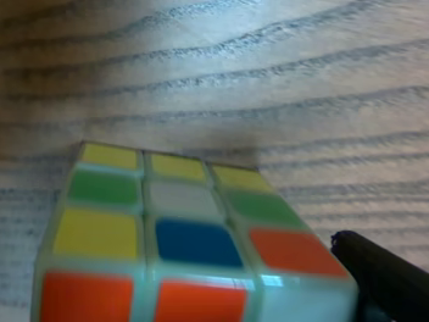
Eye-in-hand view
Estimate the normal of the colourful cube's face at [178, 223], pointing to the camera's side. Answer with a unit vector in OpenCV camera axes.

x=0.20, y=-0.92, z=-0.33

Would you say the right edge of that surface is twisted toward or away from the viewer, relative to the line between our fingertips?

Away

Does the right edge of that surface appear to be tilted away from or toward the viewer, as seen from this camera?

Away

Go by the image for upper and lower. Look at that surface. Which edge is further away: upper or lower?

Upper

